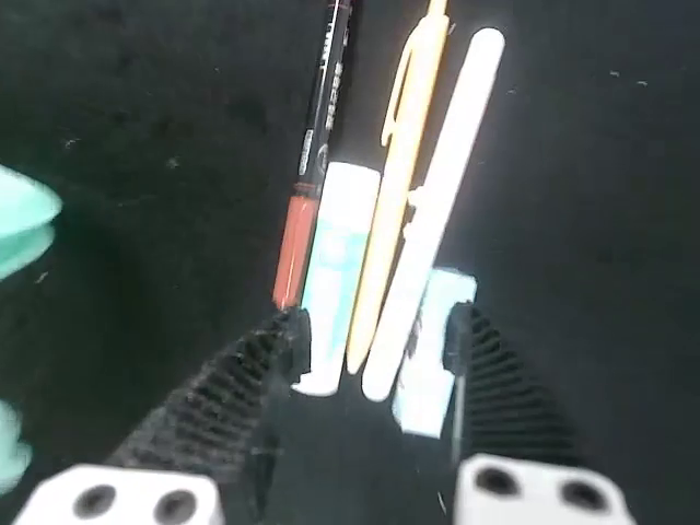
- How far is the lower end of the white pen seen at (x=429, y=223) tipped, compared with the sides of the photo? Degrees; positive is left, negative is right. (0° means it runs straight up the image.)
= 18
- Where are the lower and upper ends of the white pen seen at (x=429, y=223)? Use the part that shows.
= (x=371, y=399) and (x=494, y=29)
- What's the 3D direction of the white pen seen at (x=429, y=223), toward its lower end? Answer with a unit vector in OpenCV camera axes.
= (-0.31, 0.95, 0.06)
